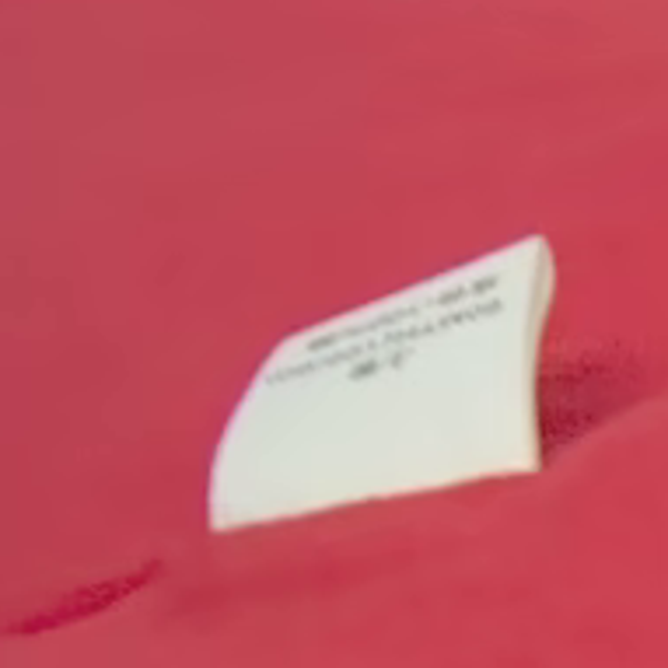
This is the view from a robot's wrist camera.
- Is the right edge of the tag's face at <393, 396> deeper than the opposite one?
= no
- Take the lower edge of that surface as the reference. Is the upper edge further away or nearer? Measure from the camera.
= further away
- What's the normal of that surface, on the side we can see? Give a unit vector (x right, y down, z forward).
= (-0.48, -0.71, -0.51)
